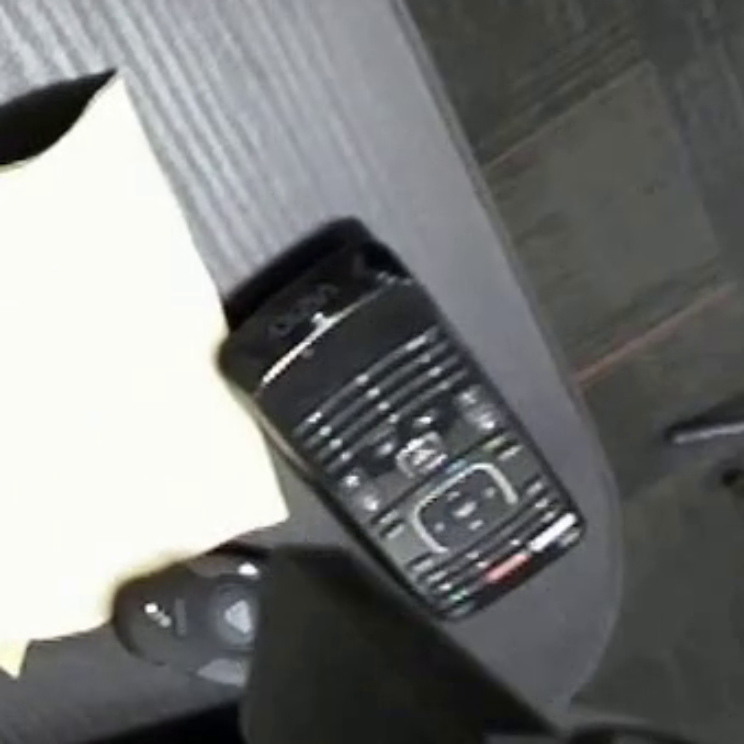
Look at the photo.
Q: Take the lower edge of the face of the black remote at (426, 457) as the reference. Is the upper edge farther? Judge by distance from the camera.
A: No.
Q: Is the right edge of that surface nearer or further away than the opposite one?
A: Further away.
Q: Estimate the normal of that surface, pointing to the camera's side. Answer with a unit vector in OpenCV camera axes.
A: (0.58, 0.44, -0.69)
